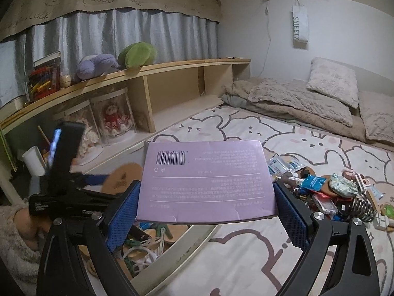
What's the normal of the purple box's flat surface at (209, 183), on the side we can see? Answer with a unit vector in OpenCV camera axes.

(-0.06, -0.58, -0.81)

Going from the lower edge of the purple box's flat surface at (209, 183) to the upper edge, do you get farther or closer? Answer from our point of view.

farther

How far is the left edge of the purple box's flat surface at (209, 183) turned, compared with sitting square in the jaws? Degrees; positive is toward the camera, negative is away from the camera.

0

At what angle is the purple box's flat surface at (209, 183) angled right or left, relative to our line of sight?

0°

